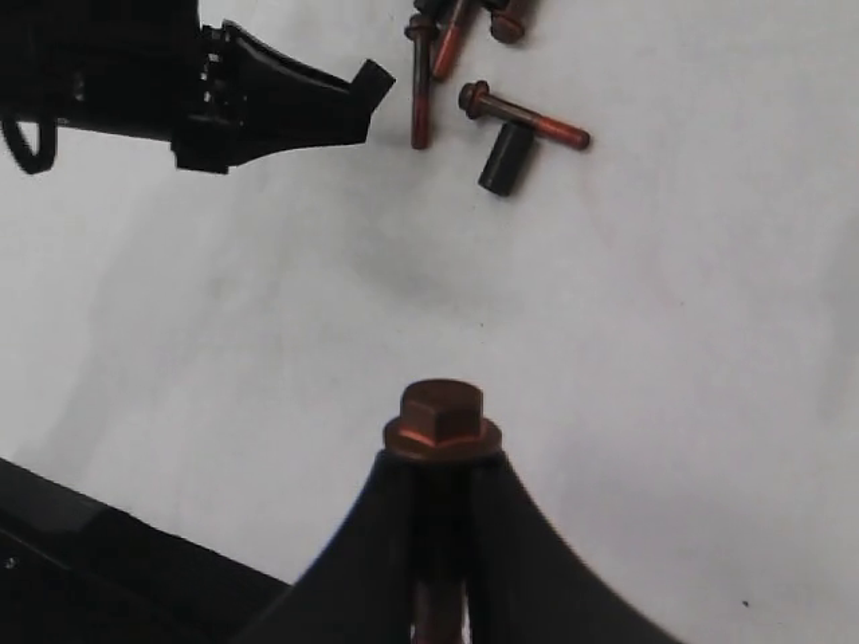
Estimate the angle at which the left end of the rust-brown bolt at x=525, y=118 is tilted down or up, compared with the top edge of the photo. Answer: 21° up.
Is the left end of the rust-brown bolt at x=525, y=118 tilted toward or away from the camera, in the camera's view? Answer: Away.
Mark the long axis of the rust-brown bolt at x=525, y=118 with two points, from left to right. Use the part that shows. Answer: x=460, y=93 and x=591, y=142
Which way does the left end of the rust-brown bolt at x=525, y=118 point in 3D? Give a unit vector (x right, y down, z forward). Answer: (-0.79, -0.45, 0.41)
